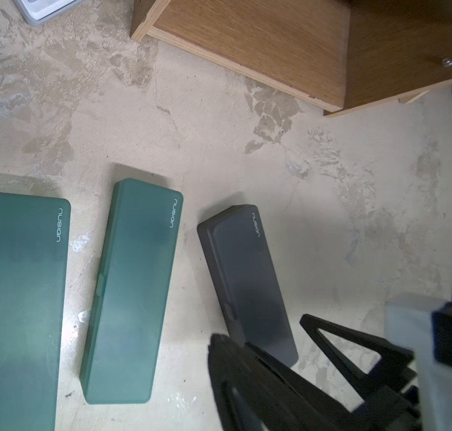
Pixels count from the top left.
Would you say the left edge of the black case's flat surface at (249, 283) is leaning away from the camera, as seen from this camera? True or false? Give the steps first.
Normal (right, down, forward): [0.74, 0.00, -0.68]
Result: false
